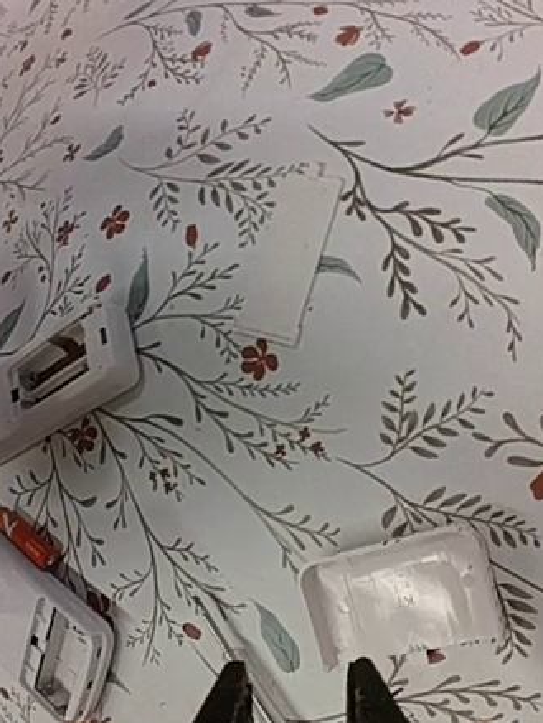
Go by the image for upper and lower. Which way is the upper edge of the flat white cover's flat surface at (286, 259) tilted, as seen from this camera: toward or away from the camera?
away
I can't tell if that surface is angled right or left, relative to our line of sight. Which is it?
left
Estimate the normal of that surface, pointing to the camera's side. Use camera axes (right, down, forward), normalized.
(-0.49, -0.20, -0.85)
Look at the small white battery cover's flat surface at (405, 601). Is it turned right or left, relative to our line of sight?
left
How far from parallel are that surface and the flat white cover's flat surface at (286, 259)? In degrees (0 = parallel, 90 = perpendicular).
0°
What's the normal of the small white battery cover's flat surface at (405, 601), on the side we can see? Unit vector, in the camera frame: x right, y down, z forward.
(-0.49, -0.19, -0.85)
